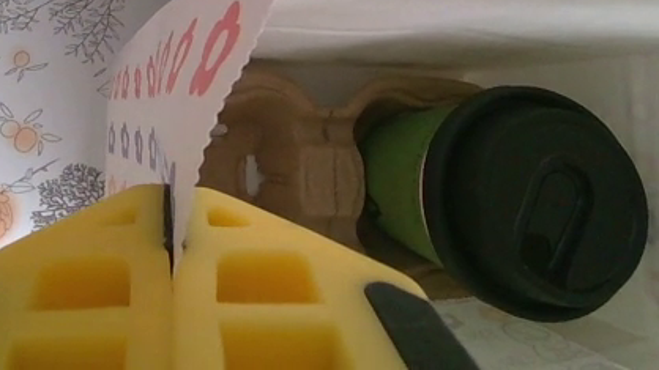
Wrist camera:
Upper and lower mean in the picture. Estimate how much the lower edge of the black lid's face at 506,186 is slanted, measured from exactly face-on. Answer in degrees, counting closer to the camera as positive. -7
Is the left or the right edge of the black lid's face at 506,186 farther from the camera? The right edge.
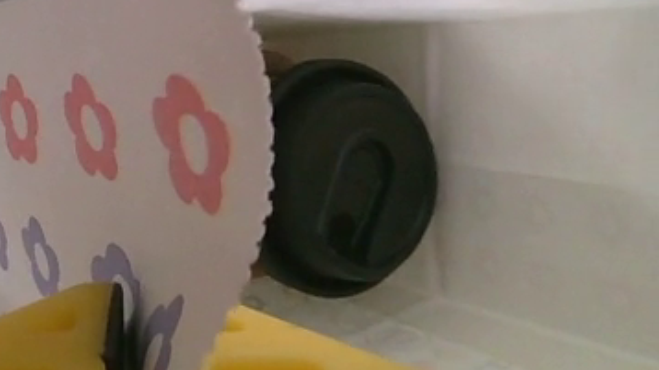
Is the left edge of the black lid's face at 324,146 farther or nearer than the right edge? Nearer.
